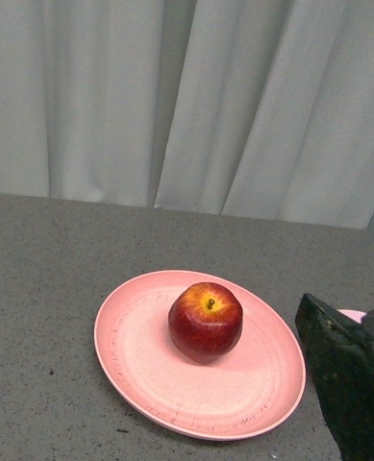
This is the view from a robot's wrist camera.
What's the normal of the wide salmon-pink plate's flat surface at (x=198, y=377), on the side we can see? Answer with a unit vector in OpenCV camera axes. [0.18, -0.82, -0.55]
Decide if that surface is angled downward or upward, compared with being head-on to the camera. Up
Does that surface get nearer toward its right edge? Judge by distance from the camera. No
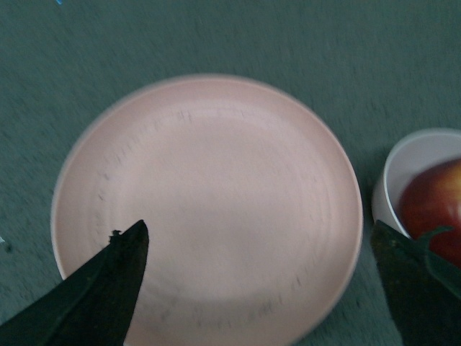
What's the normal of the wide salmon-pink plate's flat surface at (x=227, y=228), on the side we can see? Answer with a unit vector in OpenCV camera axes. [0.05, -0.46, -0.88]
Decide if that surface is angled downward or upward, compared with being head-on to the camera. Up
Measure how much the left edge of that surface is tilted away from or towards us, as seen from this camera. 2 degrees towards
